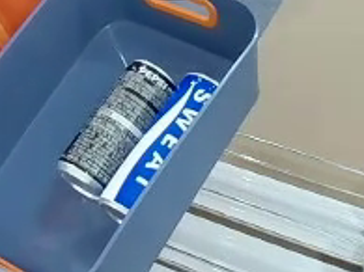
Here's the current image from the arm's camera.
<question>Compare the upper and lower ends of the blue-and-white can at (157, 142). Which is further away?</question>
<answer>The upper end.</answer>
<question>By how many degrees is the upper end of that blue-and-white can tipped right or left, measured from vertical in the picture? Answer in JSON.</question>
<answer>{"direction": "right", "degrees": 36}</answer>
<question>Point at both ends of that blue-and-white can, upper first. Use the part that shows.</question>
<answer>(207, 76) and (109, 209)</answer>
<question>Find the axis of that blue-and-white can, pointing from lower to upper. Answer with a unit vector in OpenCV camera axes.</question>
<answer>(0.57, -0.77, 0.29)</answer>
